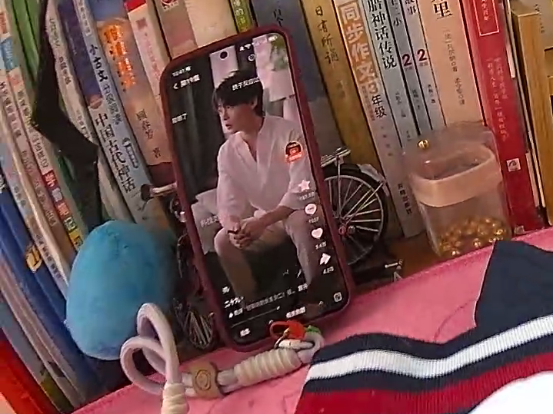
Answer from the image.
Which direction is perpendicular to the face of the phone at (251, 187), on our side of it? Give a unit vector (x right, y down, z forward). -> x=-0.14, y=-0.02, z=-0.99
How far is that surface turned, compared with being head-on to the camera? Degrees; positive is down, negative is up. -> -3
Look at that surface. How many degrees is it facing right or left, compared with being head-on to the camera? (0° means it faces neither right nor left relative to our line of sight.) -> left by 11°
